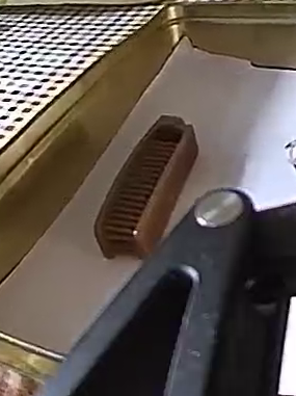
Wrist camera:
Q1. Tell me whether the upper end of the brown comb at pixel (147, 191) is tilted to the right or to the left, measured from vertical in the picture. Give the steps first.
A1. Ends: upper (180, 118); lower (118, 265)
Result: Right.

